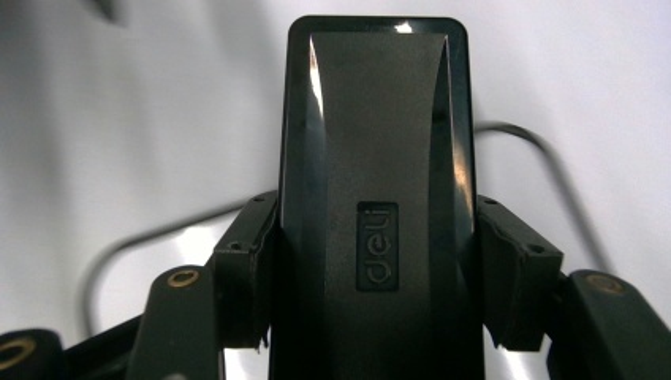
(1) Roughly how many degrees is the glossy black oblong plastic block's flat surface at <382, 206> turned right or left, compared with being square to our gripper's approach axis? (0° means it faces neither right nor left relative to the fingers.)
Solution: Left by 3 degrees.
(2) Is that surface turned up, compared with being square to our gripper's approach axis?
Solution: Yes.
